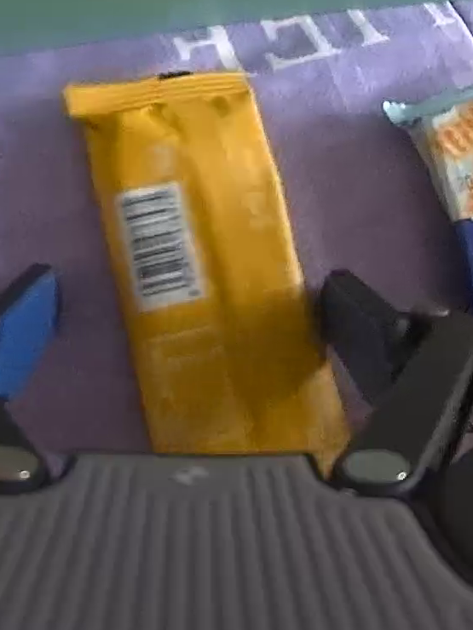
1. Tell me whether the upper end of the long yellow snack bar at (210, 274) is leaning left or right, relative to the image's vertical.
Left.
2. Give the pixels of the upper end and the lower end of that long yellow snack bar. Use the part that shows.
(156, 59) and (264, 486)
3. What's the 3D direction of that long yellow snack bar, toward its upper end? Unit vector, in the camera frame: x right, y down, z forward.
x=-0.25, y=-0.97, z=0.07
